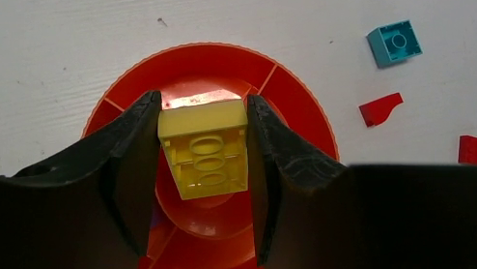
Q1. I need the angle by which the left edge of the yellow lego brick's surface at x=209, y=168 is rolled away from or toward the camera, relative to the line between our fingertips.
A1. 6 degrees toward

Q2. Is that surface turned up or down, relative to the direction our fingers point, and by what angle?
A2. 8 degrees up

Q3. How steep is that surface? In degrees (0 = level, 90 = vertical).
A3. 57 degrees

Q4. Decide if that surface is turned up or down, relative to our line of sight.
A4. down

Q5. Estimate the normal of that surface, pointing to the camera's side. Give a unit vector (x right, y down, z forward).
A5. [0.13, 0.81, -0.57]

